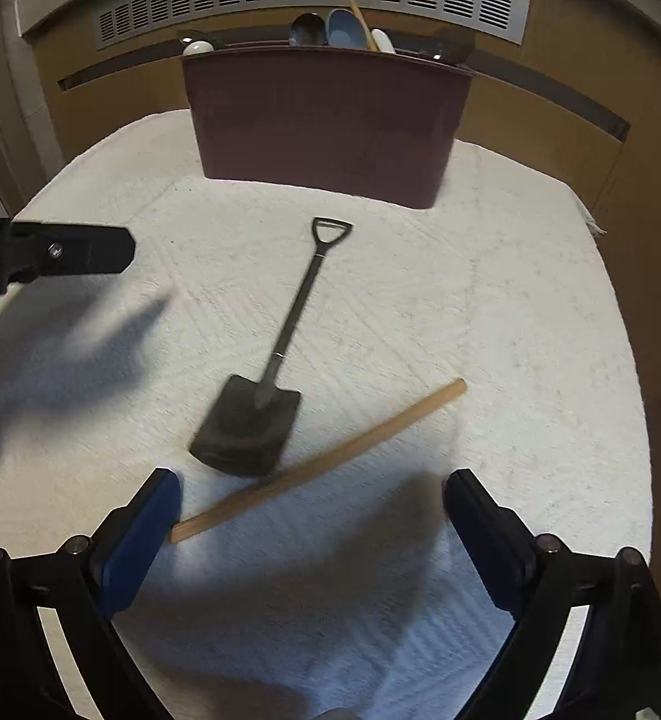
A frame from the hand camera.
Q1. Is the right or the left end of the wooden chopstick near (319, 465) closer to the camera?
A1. The left end.

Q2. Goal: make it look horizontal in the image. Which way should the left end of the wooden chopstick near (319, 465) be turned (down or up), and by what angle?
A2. Turn it 27 degrees up.

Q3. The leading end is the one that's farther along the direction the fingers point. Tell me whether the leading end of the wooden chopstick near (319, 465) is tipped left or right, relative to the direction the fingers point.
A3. Right.

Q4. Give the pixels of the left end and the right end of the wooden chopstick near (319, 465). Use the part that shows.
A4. (167, 535) and (465, 383)

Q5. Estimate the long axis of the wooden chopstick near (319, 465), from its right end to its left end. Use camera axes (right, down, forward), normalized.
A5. [-0.87, 0.39, -0.31]

